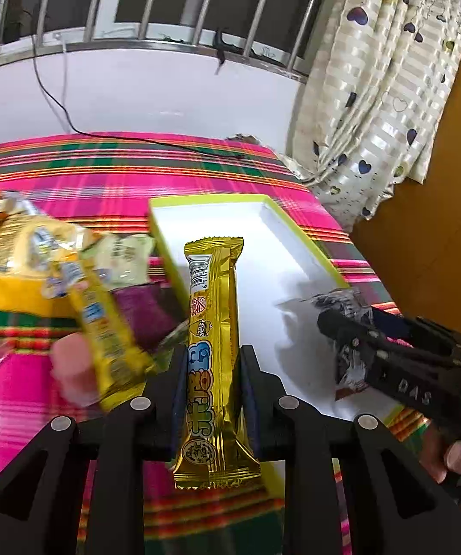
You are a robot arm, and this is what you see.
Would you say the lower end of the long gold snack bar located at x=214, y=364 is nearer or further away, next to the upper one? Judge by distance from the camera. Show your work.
Ends: lower x=214, y=488; upper x=213, y=238
Axis, upper to lower (right, down, forward): (0.04, 0.82, -0.58)
Result: nearer
